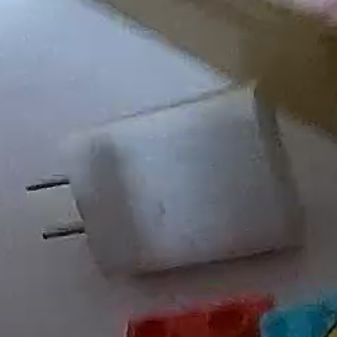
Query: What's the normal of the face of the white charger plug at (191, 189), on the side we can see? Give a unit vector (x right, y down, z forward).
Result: (-0.26, 0.33, -0.91)
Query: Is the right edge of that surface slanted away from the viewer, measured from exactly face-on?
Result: No
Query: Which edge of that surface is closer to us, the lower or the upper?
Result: The upper edge
